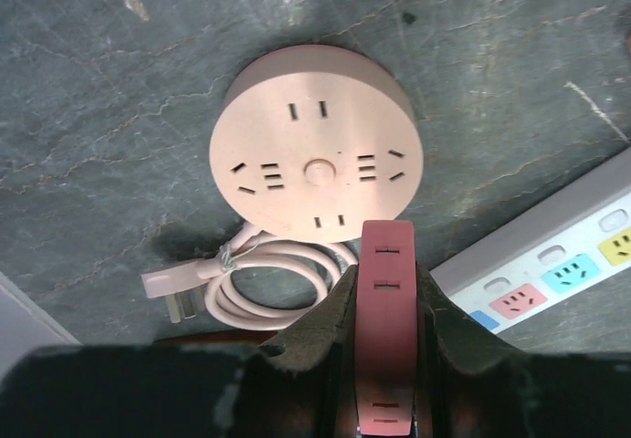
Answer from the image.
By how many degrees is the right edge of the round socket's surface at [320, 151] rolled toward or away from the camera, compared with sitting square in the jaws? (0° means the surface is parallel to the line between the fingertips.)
6° away from the camera
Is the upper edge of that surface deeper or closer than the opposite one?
Closer
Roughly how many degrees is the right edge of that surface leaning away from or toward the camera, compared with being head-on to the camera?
2° toward the camera
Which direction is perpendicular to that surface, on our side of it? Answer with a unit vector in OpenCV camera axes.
[-0.03, 0.69, -0.73]
